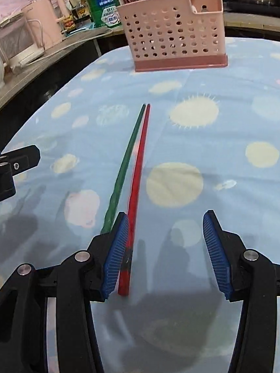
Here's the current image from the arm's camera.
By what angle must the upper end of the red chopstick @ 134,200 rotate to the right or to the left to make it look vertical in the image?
turn it left by 7°

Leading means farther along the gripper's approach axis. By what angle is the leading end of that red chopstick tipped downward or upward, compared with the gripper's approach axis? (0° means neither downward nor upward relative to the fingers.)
up by 35°

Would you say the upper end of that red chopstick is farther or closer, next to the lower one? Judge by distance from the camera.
farther

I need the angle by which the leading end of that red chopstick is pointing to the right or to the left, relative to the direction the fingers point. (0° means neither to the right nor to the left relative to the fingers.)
right by 2°

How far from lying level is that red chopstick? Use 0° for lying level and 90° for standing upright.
1°

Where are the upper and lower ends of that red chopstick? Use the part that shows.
148,104 and 124,296

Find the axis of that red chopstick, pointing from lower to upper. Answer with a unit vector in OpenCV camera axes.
x=0.10, y=-0.82, z=0.56

